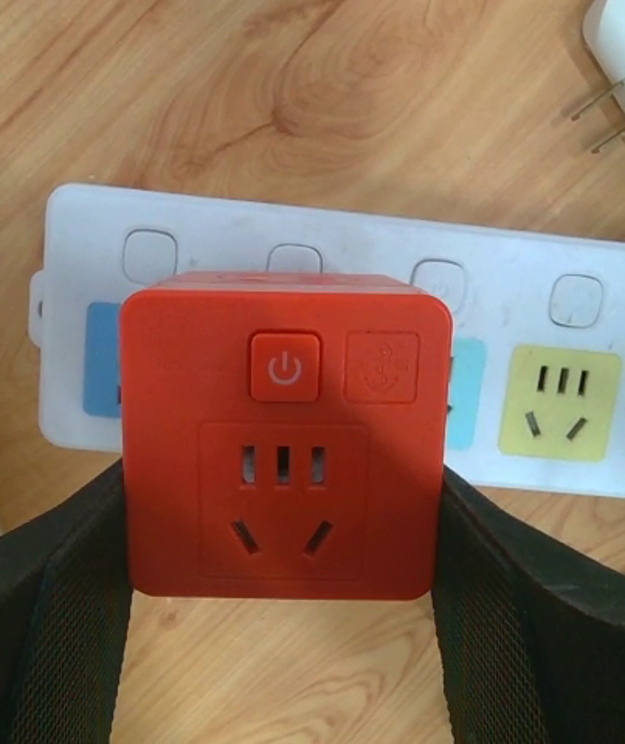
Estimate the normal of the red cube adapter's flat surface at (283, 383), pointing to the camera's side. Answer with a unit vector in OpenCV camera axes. x=0.02, y=0.19, z=-0.98
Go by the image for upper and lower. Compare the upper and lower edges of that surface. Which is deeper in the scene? lower
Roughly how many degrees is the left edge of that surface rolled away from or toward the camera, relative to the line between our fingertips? 0°
